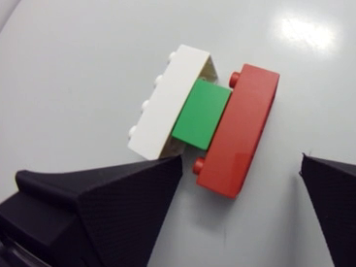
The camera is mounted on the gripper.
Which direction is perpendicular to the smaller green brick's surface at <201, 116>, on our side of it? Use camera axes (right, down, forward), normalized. x=-0.35, y=-0.19, z=-0.92
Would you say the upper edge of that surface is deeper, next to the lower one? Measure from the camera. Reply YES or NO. YES
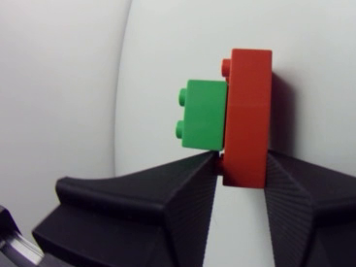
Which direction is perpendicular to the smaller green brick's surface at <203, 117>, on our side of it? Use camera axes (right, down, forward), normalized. x=-0.41, y=0.02, z=-0.91
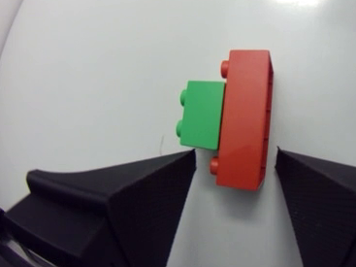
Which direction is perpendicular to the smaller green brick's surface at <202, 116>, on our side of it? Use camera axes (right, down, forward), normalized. x=-0.48, y=-0.03, z=-0.88
